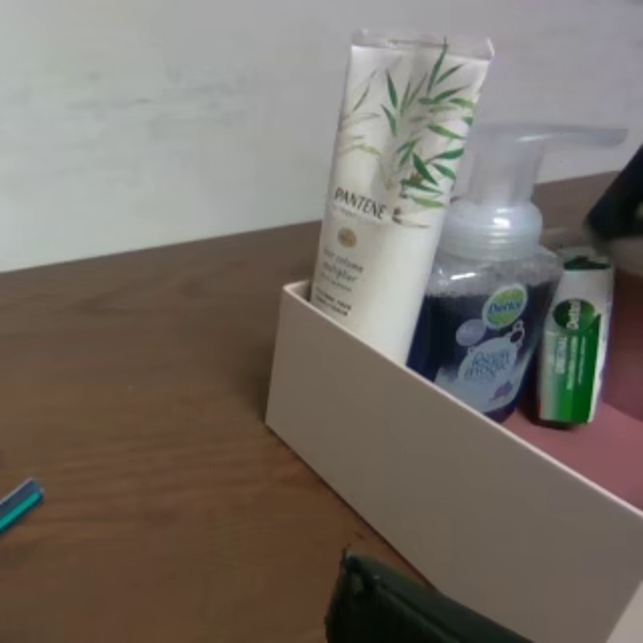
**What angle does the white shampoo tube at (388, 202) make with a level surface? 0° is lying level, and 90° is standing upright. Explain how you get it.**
Ends: lower (356, 356); upper (423, 26)
Axis, upper to lower (right, down, forward): x=-0.13, y=0.92, z=0.38
Up: x=0.13, y=-0.88, z=-0.46
Result: 85 degrees.

